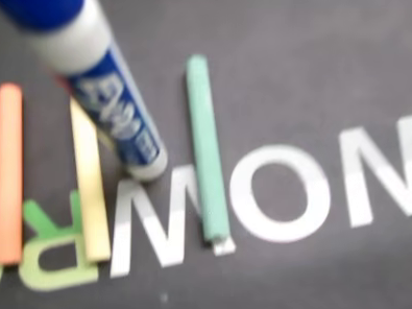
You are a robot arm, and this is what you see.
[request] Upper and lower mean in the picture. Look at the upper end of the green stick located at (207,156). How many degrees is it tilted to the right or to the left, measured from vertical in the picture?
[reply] to the left by 8°
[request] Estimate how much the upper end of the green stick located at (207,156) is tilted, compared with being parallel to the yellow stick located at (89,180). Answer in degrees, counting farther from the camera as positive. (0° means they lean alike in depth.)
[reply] 1
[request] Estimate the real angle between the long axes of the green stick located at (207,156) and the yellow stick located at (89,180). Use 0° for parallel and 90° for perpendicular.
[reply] 6°
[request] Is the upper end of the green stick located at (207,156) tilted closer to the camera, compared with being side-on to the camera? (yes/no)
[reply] no
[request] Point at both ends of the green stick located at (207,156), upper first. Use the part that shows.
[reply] (193,54) and (220,255)
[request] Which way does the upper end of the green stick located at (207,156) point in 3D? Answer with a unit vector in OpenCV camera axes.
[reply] (-0.12, -0.93, 0.36)
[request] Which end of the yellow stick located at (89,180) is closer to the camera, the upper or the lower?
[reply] the lower end
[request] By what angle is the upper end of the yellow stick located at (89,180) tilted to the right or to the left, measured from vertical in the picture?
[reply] to the left by 7°
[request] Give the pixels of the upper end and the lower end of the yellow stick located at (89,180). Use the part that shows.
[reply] (79,98) and (100,261)
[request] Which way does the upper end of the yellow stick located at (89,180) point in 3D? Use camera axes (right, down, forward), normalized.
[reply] (-0.22, -0.91, 0.35)
